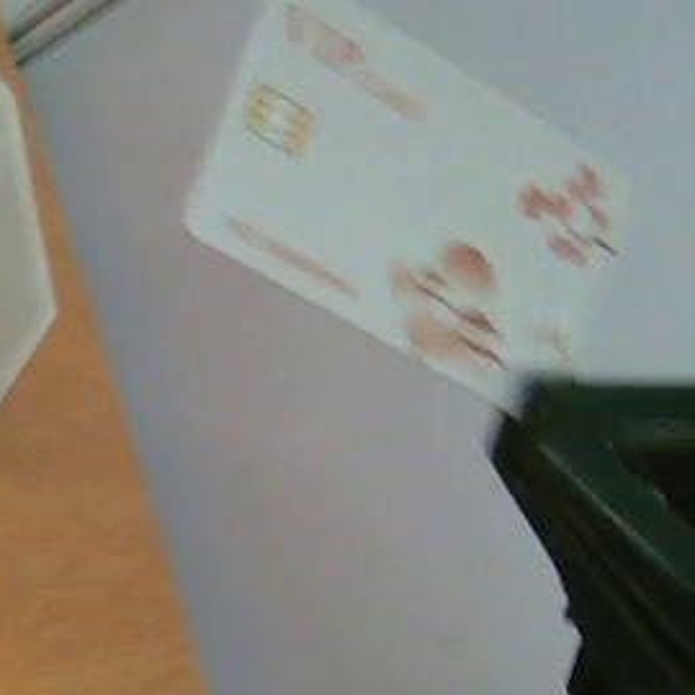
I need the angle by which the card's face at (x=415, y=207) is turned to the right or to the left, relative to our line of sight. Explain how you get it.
Normal (right, down, forward): (0.65, -0.15, -0.75)
Result: To the right by 44°
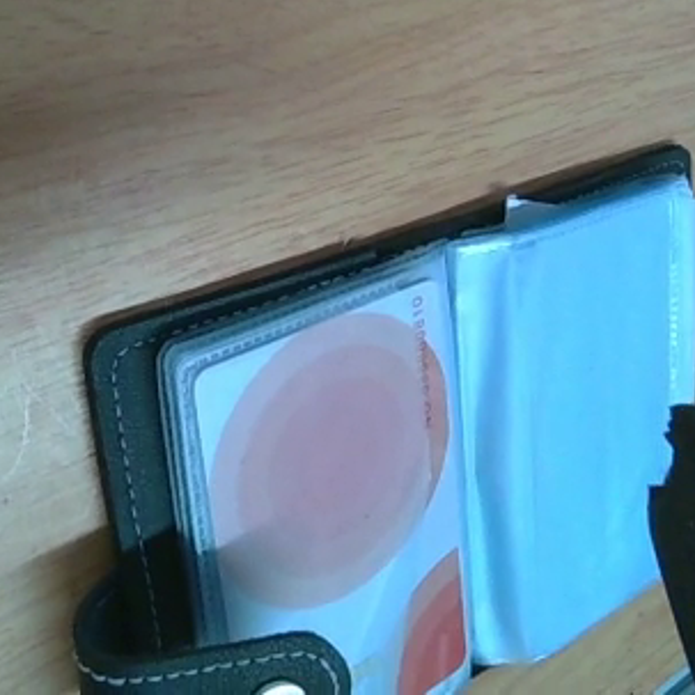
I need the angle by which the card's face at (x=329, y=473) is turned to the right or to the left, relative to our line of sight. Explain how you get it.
Normal (right, down, forward): (0.64, 0.27, -0.72)
Result: To the right by 42°
